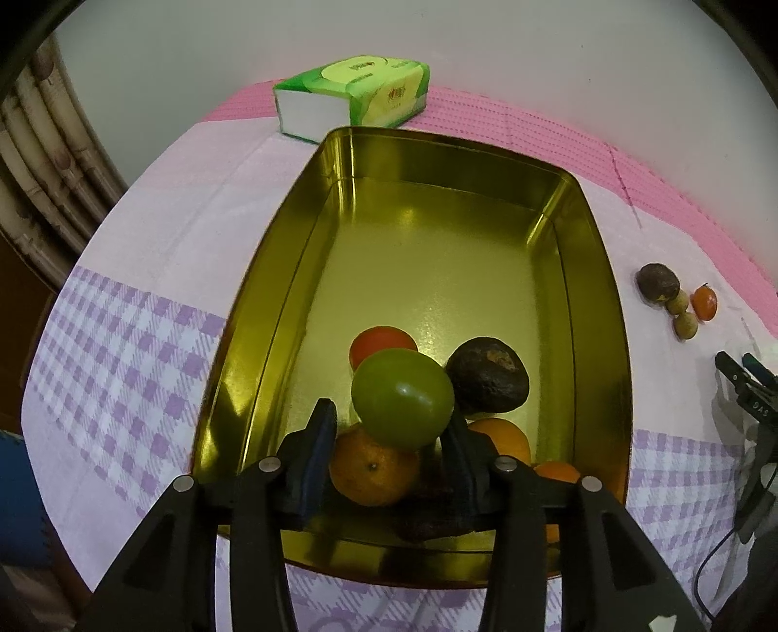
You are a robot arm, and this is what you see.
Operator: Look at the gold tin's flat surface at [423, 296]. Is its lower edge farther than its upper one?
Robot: no
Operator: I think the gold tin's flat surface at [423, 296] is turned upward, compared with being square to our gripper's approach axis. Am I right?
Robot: yes
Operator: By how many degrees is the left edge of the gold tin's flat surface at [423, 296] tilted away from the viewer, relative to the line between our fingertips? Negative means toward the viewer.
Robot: -1
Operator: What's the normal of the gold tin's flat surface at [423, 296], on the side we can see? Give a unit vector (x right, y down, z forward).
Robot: (0.04, -0.43, -0.90)
